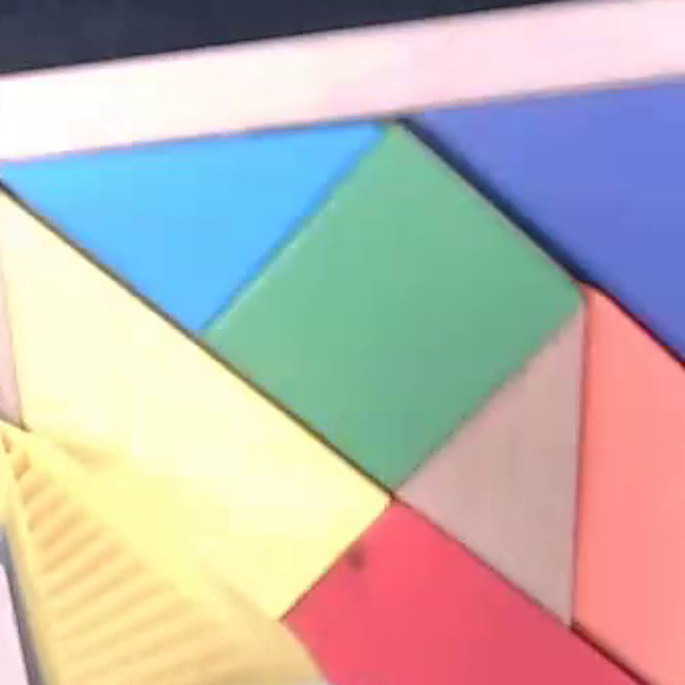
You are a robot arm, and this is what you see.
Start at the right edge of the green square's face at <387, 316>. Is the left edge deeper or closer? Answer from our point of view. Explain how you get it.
Normal (right, down, forward): (0.31, 0.30, -0.90)
Result: closer

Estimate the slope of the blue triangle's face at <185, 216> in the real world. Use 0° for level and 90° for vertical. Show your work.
Normal (right, down, forward): (0.28, 0.26, -0.92)
Up: (0.32, 0.29, -0.90)
Result: 4 deg

